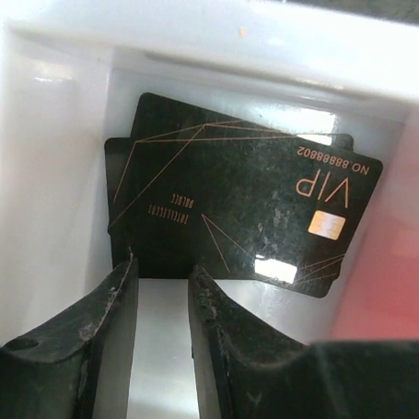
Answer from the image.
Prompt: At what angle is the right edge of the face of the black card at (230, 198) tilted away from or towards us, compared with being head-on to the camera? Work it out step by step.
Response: Normal (right, down, forward): x=0.00, y=0.26, z=-0.97
Result: 3° away from us

